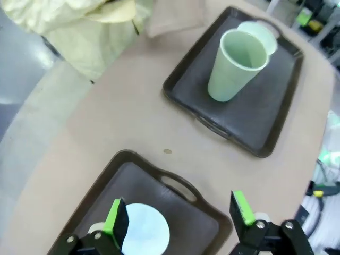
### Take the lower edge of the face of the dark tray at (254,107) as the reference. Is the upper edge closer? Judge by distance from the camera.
Nope.

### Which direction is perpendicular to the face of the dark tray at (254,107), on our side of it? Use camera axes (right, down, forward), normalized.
(0.04, -0.24, -0.97)

